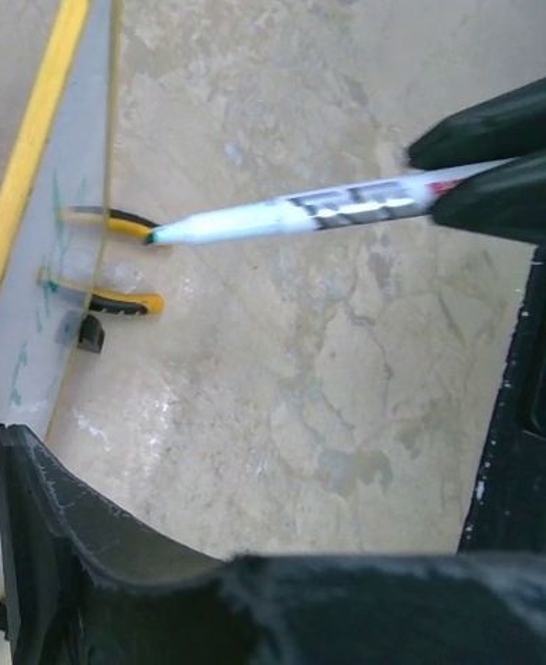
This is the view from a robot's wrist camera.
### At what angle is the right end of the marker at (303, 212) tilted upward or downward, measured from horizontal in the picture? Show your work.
Ends: right (508, 177); left (145, 239)
Result: Up by 10°

